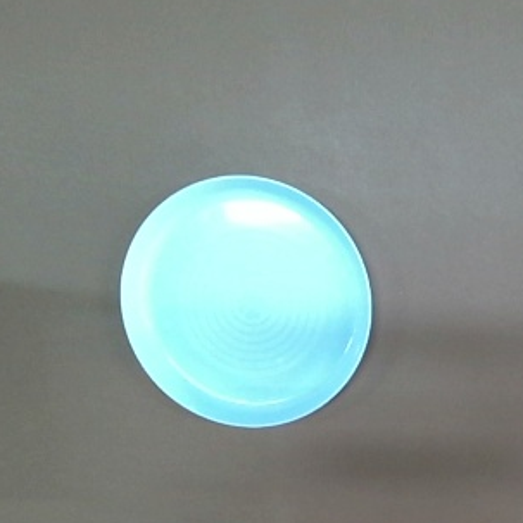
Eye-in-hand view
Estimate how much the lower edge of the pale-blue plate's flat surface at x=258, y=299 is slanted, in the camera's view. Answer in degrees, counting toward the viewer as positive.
-5
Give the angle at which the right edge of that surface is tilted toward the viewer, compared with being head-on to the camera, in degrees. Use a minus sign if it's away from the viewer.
12
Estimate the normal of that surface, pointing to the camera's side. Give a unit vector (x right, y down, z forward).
(-0.21, 0.04, -0.98)
